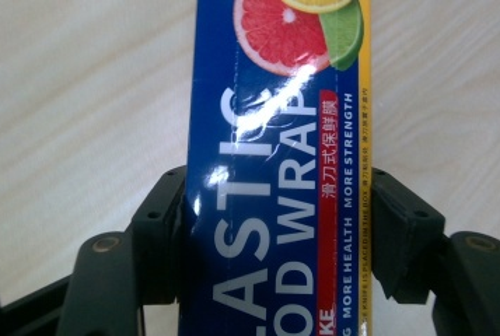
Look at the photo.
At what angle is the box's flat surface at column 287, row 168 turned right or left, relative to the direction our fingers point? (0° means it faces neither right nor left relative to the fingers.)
3° right

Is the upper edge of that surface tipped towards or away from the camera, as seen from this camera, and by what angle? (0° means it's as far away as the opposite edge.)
8° away from the camera

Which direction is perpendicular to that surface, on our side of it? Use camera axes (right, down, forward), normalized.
x=0.07, y=-0.14, z=-0.99

